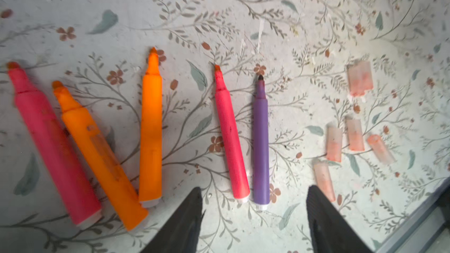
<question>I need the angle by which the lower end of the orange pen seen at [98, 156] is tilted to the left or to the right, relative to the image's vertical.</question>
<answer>30° to the right</answer>
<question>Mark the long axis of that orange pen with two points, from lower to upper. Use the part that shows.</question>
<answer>[138, 225] and [55, 81]</answer>
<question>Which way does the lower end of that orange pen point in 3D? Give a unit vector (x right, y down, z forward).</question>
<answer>[0.53, 0.85, 0.05]</answer>
